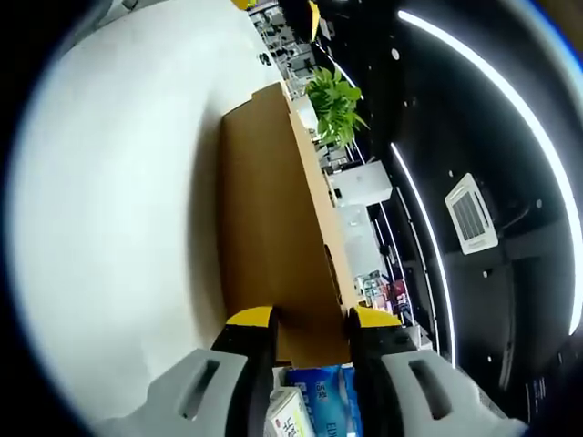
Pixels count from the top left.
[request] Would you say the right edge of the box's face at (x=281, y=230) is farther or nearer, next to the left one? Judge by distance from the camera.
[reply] nearer
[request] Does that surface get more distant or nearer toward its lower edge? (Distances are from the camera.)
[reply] nearer
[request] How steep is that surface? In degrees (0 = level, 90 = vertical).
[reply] 85 degrees
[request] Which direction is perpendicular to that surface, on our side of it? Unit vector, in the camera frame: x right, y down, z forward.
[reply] (-0.47, -0.27, -0.84)
